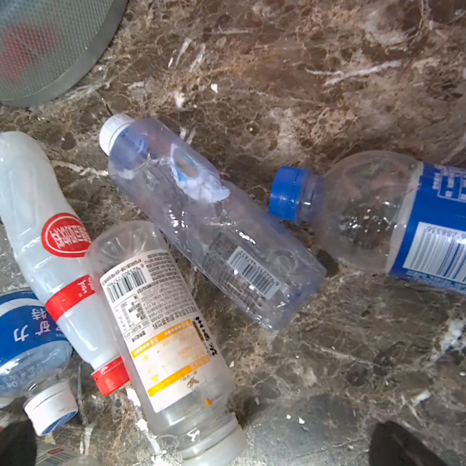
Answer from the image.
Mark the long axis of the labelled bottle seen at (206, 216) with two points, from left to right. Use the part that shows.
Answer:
(106, 120) and (302, 309)
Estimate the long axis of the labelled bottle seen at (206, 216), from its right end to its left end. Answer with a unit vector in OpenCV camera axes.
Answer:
[-0.70, -0.63, 0.34]
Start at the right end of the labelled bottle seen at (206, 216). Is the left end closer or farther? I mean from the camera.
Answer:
Farther
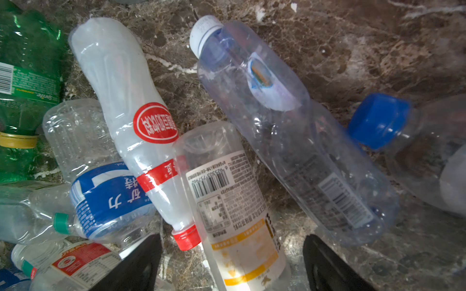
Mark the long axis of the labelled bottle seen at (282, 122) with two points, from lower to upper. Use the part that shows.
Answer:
(377, 238) and (197, 20)
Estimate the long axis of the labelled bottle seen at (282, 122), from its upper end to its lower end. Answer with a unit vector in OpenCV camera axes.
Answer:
[0.59, 0.77, -0.24]
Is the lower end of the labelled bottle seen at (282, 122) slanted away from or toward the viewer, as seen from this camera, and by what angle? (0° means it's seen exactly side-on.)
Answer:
15° toward
